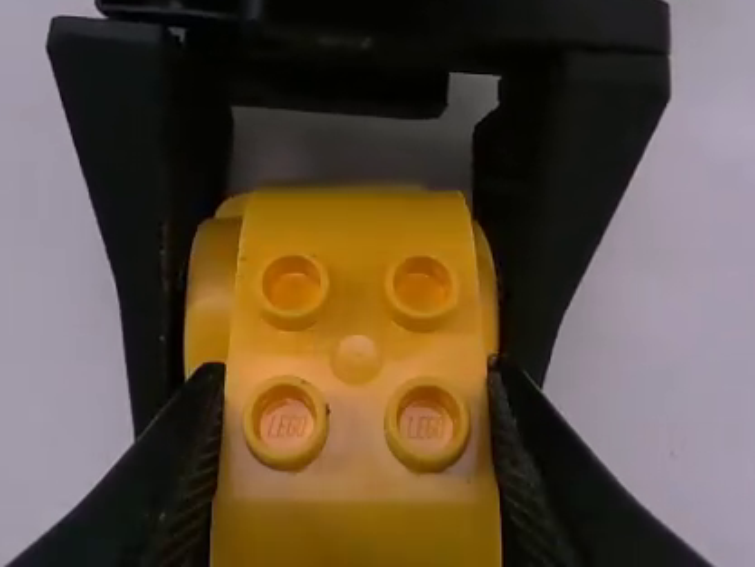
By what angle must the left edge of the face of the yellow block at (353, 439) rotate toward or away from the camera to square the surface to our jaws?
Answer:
turn it 1° away from the camera
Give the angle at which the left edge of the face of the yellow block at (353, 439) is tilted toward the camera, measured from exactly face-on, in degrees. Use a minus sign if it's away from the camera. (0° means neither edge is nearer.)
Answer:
1
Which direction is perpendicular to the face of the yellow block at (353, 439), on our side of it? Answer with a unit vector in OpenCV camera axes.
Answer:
(0.04, -0.29, -0.96)
